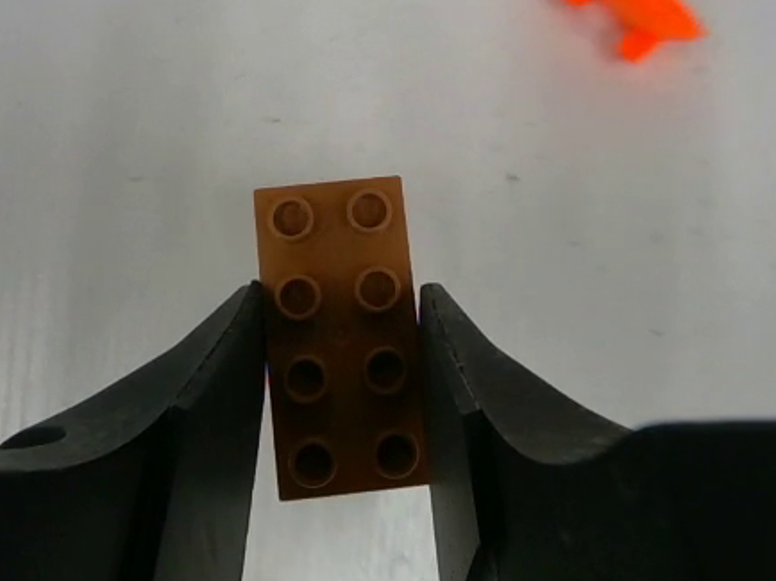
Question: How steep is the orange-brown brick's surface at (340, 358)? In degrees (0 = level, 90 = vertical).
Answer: 7°

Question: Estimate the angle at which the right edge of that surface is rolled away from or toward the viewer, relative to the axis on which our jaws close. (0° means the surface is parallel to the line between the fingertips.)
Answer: Away from the viewer by 1°

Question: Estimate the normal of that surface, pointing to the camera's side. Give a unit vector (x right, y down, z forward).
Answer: (0.03, -0.02, -1.00)

